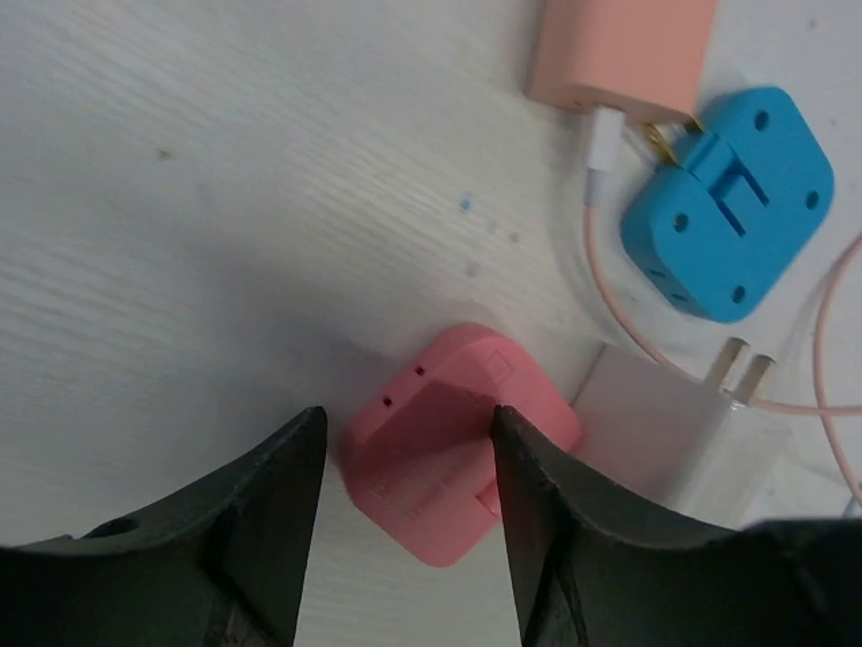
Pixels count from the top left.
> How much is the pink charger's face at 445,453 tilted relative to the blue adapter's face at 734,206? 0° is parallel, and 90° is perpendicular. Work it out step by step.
Normal (right, down, forward): [0.28, 0.21, -0.94]
Other normal: [0.28, 0.22, -0.93]
Result: 0 deg
